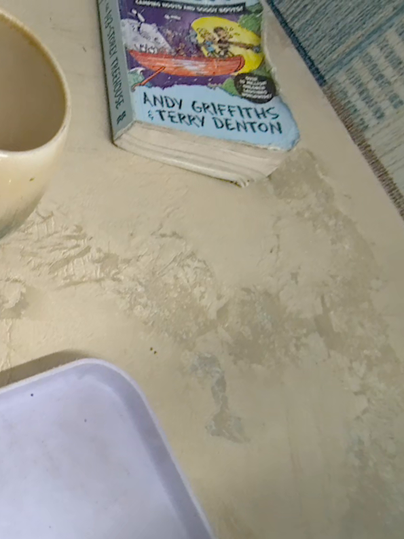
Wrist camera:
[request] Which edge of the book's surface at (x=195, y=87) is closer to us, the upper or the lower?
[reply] lower
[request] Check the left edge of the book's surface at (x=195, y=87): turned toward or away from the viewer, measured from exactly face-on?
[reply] toward
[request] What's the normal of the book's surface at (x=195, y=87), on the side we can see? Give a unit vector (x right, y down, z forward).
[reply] x=0.61, y=-0.51, z=-0.61
